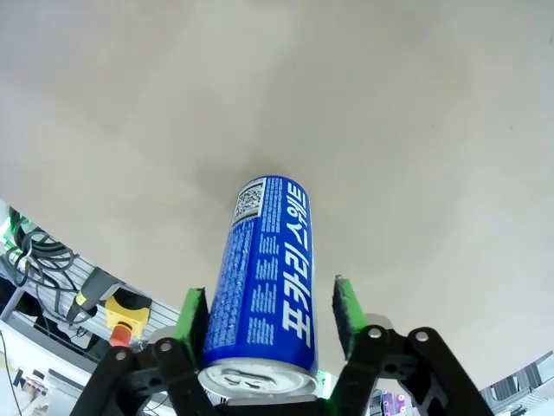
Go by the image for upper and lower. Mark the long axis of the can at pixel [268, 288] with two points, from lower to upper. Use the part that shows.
[260, 401] and [276, 175]
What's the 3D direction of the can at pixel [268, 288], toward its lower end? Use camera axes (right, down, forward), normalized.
[-0.03, 0.60, -0.80]
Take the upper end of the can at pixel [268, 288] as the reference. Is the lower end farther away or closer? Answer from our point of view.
Closer
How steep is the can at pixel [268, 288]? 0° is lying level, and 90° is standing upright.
89 deg
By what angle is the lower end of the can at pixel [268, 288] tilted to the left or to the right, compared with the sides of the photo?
Left by 4 deg
